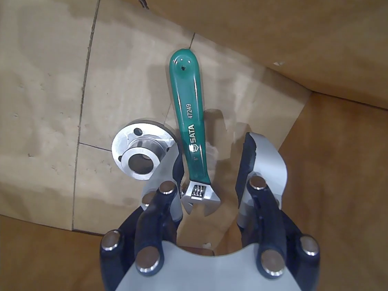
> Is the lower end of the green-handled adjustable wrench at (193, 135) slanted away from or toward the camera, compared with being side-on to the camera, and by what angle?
26° away from the camera
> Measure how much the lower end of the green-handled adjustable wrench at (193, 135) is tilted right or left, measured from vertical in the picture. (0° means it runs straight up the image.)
7° right
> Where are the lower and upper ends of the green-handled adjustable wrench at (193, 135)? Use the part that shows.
(203, 216) and (182, 49)
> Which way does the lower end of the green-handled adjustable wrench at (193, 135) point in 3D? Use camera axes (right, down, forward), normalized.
x=0.11, y=0.91, z=0.41
